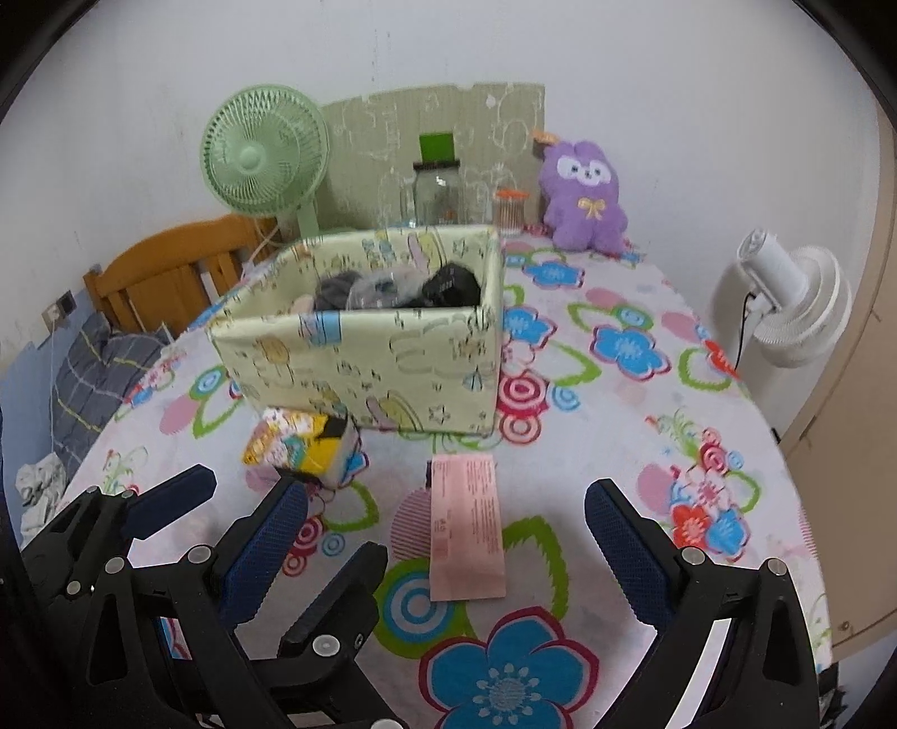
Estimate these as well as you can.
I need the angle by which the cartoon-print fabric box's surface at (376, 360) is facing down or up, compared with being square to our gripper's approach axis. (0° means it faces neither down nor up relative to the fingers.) Down by 29 degrees.
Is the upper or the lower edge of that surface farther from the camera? The lower edge.
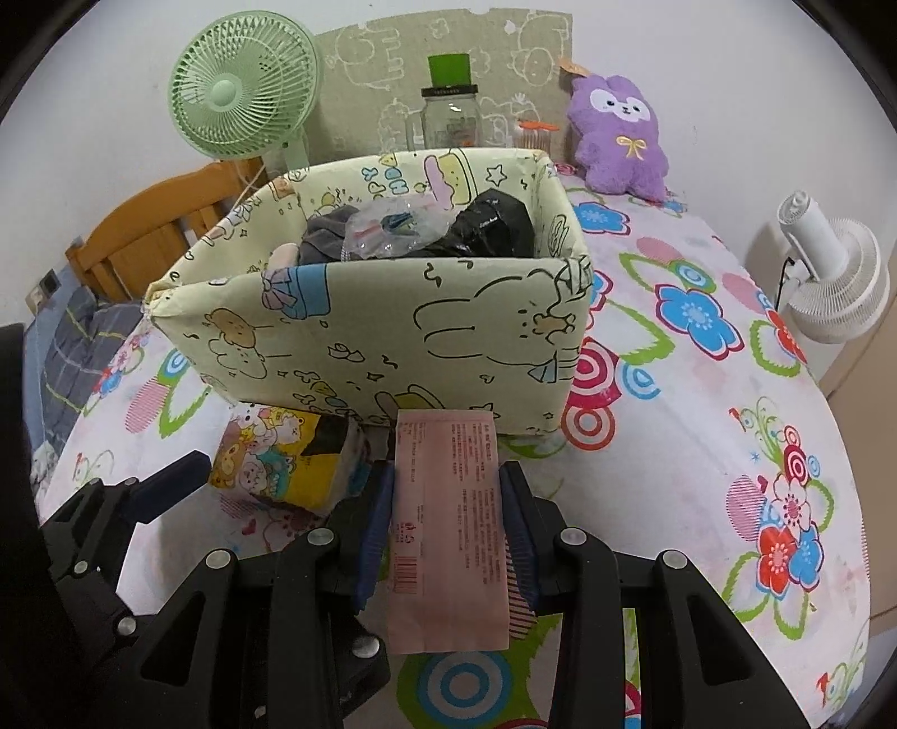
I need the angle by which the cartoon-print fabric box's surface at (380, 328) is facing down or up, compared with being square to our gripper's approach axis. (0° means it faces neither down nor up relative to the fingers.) Down by 38 degrees.
